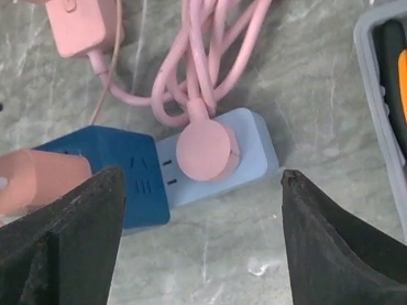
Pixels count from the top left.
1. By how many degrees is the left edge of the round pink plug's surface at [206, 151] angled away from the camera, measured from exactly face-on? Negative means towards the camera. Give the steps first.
Normal (right, down, forward): (-0.46, -0.07, -0.89)
Result: 27
